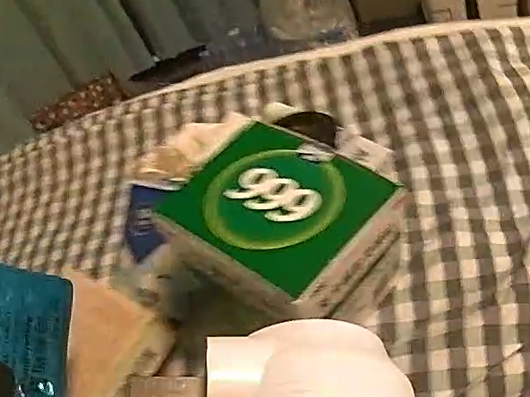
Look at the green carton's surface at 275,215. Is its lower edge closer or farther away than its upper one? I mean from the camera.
closer

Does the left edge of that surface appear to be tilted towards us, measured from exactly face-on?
no

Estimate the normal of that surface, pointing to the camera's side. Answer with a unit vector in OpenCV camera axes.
x=-0.17, y=-0.63, z=-0.76

